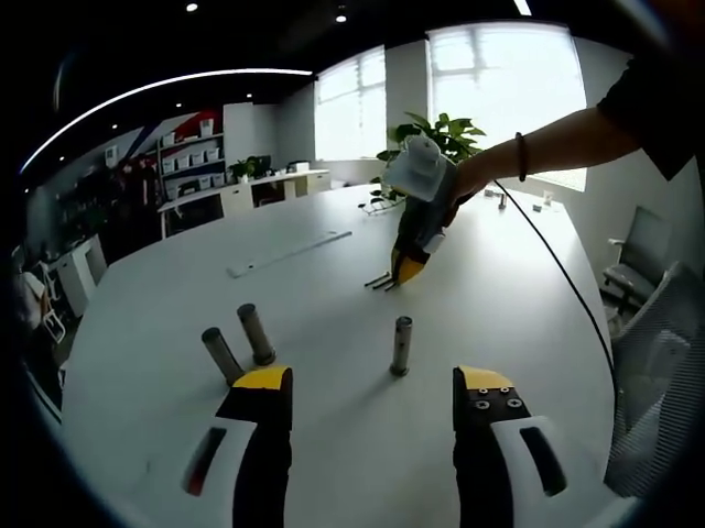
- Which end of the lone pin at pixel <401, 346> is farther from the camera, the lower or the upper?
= lower
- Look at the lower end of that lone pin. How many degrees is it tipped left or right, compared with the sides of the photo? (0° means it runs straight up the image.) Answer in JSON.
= {"direction": "left", "degrees": 6}
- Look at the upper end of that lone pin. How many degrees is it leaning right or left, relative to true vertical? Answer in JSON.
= {"direction": "none", "degrees": 0}
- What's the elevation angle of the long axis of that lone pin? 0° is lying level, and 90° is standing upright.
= 89°
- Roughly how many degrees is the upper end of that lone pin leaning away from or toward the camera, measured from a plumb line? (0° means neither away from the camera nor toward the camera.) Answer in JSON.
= {"direction": "away", "degrees": 1}
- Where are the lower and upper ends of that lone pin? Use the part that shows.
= <398, 377> and <404, 316>
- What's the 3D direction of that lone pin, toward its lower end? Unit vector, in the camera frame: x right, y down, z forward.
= x=0.05, y=0.90, z=0.42
